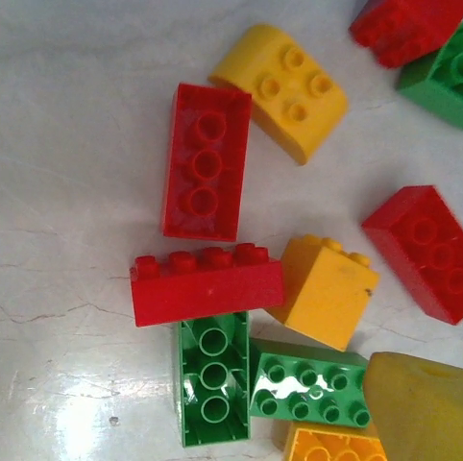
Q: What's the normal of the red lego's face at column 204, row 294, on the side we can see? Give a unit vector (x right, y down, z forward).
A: x=0.28, y=0.08, z=-0.96
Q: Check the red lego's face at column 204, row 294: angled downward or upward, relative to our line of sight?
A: Downward.
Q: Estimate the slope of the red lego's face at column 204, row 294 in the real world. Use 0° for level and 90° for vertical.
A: 1 deg.
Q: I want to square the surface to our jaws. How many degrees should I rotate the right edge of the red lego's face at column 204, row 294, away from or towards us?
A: Turn it towards us by 7 deg.
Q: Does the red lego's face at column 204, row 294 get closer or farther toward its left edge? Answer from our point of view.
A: Closer.
